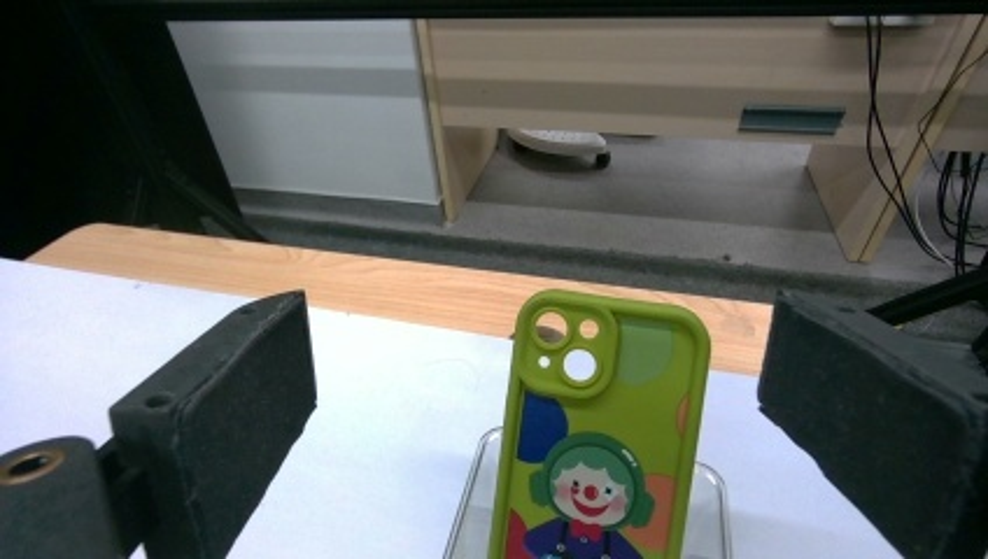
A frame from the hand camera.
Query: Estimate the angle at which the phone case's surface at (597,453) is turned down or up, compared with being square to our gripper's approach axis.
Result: up by 19 deg
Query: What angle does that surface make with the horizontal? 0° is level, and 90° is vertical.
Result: 50 deg
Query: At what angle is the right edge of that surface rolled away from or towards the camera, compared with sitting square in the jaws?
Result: towards by 13 deg
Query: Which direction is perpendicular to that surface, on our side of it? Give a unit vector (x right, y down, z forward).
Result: [-0.22, -0.04, -0.97]
